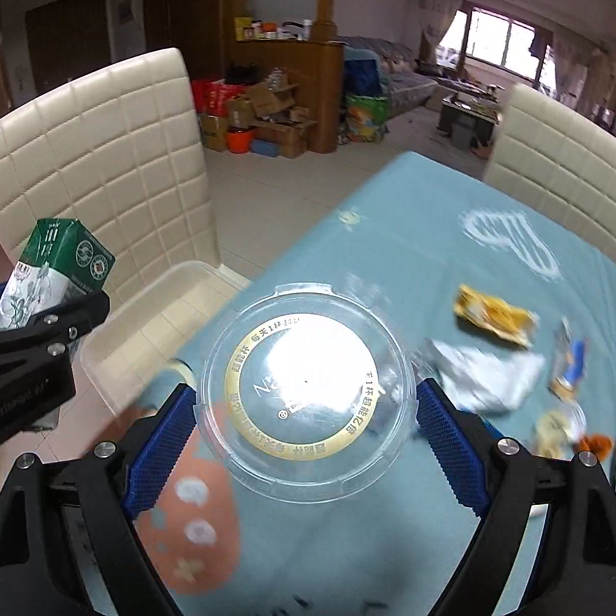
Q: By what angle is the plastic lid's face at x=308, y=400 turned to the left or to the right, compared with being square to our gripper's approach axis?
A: 3 degrees left
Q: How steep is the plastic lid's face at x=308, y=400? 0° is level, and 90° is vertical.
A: 13 degrees
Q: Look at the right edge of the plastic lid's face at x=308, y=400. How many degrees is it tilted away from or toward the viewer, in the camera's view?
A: 1 degree toward
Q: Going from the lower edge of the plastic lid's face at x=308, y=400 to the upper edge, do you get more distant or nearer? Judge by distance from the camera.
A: more distant
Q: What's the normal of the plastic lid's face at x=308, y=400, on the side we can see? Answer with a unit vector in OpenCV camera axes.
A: x=-0.03, y=-0.43, z=-0.90
